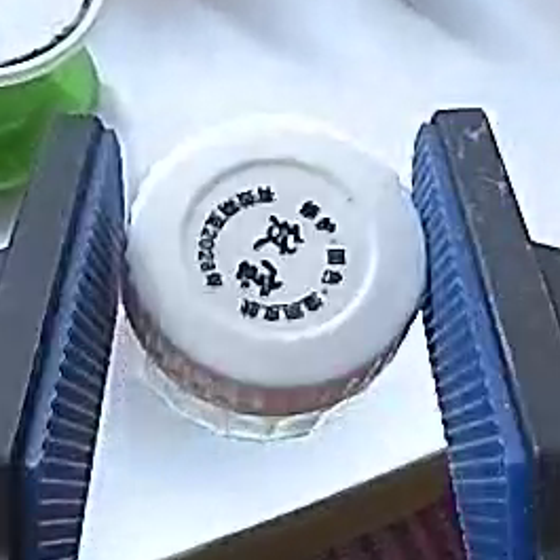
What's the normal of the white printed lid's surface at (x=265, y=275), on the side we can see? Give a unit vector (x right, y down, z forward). x=0.06, y=-0.22, z=-0.97
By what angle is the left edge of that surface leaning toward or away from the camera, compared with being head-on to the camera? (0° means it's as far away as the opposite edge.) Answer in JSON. {"direction": "toward", "degrees": 3}
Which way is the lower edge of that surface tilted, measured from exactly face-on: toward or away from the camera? Toward.
